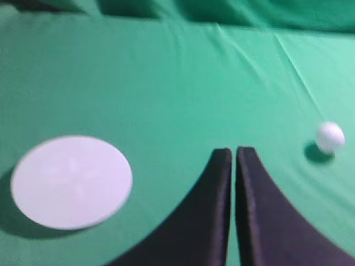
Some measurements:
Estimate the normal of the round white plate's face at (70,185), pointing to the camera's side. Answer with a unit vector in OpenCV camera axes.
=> [0.19, -0.68, -0.71]
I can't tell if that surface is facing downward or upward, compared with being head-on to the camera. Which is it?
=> upward
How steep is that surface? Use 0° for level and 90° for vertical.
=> 6°
